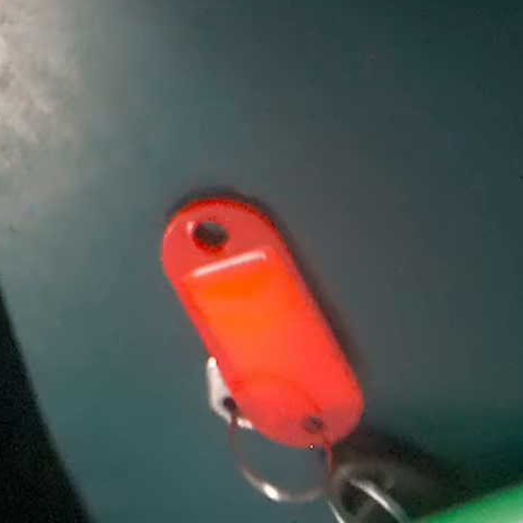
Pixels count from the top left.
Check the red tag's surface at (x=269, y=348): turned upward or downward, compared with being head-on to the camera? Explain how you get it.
Normal (right, down, forward): [0.07, 0.66, -0.75]
Result: Downward
